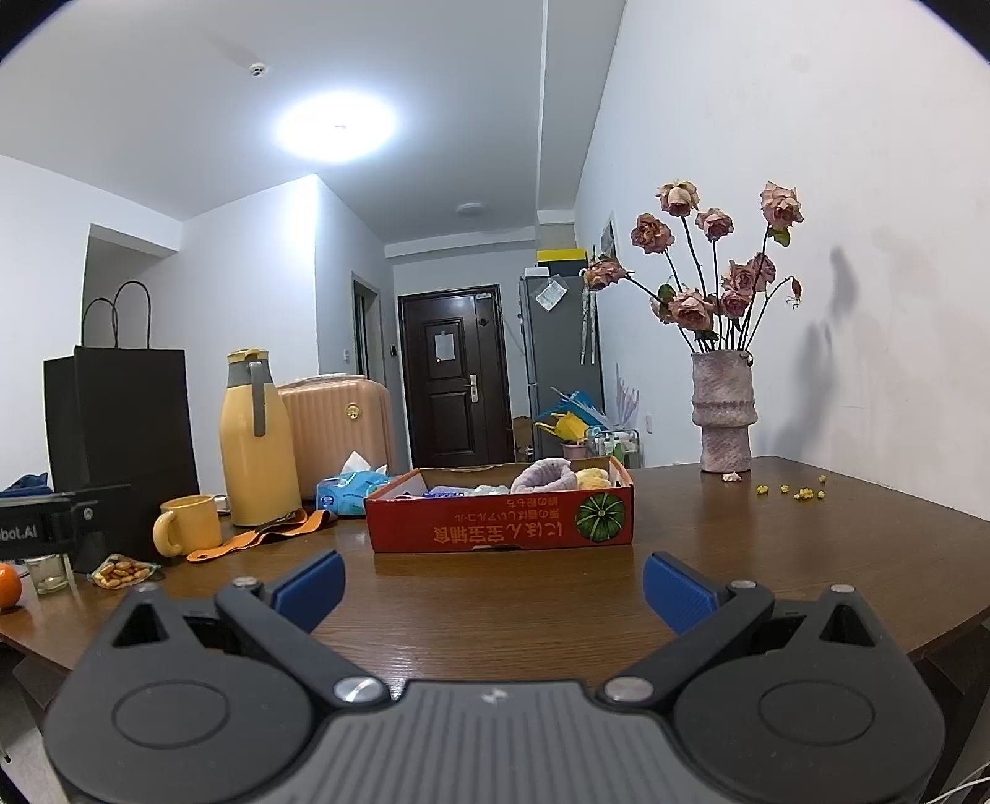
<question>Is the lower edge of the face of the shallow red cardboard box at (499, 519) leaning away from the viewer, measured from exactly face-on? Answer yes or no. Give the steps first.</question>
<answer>Normal (right, down, forward): [-0.14, 0.08, -0.99]
Result: yes</answer>
